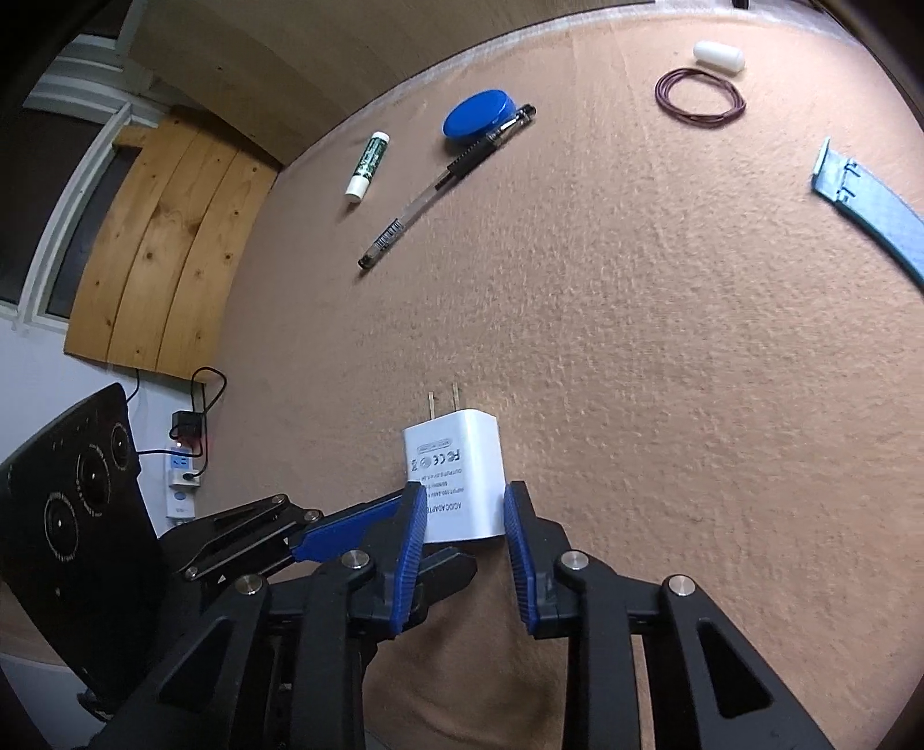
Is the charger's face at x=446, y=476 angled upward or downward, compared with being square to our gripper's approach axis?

Up

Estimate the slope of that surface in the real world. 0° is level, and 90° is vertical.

1 degree

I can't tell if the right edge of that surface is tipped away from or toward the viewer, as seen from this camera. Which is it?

Toward

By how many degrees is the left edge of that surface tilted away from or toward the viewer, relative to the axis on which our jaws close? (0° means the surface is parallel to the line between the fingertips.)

34 degrees away

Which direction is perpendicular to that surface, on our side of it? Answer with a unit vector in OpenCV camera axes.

[-0.56, -0.22, -0.80]

